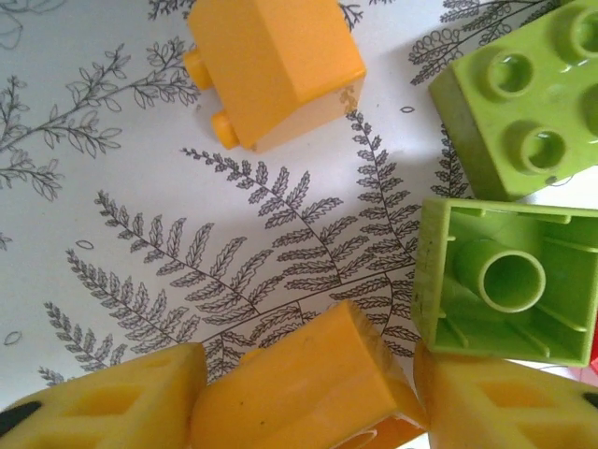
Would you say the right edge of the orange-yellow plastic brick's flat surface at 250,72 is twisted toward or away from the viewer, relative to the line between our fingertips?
toward
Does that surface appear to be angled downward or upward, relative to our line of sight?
down
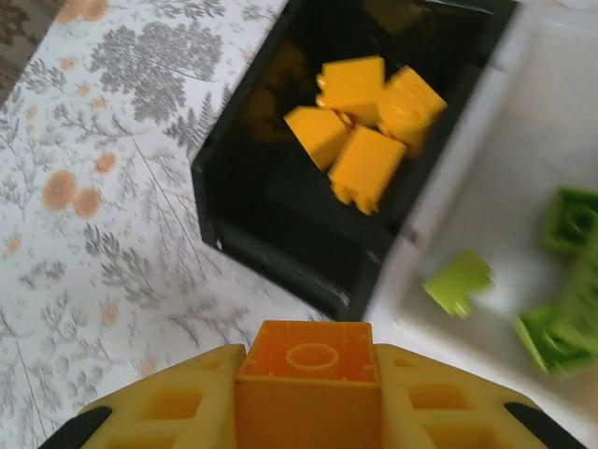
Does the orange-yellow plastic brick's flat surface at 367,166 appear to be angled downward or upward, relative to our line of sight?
up
